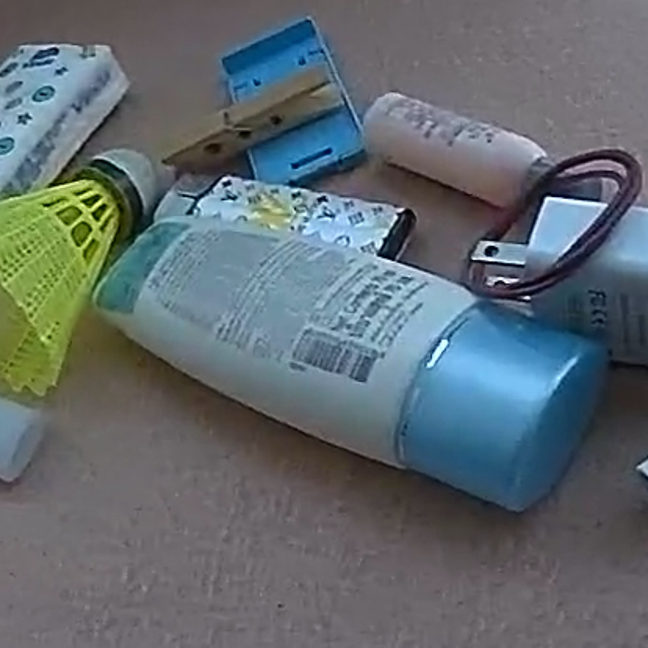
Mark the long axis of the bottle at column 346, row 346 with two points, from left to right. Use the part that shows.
column 113, row 249 and column 579, row 446

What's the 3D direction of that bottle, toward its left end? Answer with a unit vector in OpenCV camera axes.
x=-0.73, y=-0.30, z=0.61

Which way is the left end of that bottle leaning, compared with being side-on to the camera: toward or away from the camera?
Away from the camera

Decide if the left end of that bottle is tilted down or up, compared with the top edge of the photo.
Up

